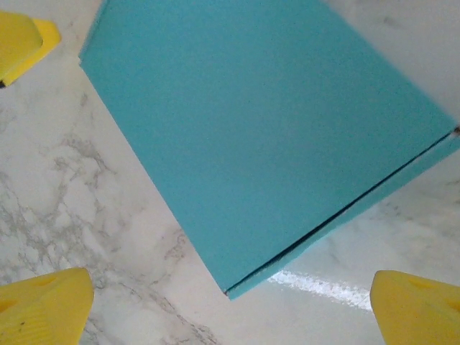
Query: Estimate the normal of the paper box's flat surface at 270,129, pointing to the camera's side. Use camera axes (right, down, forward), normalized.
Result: x=-0.49, y=0.06, z=-0.87
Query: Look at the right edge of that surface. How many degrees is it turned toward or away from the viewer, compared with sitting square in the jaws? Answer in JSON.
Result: {"direction": "toward", "degrees": 29}
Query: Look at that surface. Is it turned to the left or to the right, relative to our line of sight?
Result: Left
